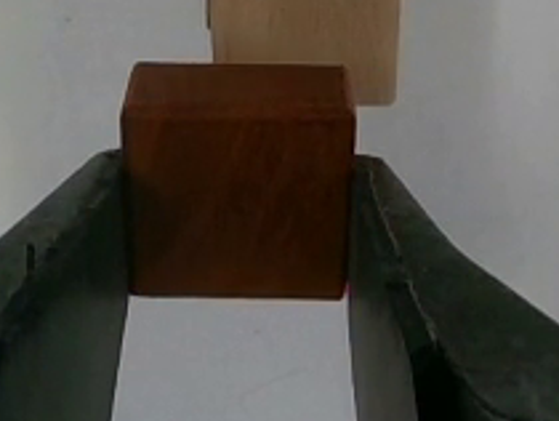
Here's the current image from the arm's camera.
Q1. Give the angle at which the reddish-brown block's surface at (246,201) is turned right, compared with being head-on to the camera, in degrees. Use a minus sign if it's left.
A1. -4

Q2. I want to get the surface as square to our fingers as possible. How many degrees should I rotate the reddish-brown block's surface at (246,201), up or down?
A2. Turn it 29 degrees down

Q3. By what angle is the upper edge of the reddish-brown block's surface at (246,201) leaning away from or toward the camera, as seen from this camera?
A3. 30 degrees toward the camera

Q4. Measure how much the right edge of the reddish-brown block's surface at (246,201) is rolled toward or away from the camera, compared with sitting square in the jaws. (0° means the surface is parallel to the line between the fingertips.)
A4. 2 degrees toward the camera

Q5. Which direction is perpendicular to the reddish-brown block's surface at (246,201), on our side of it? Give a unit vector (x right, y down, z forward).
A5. (-0.04, 0.51, -0.86)

